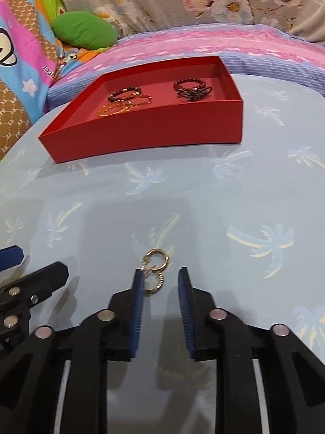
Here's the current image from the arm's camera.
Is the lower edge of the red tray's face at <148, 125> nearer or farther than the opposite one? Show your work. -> Normal (right, down, forward): x=-0.12, y=0.85, z=-0.52
Result: Farther.
